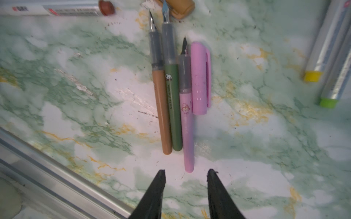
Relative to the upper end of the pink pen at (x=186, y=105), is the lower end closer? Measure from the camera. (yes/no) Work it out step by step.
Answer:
Ends: lower (x=190, y=172); upper (x=182, y=37)
Axis, upper to lower (right, down, forward): (0.08, 0.96, 0.27)
Result: No.
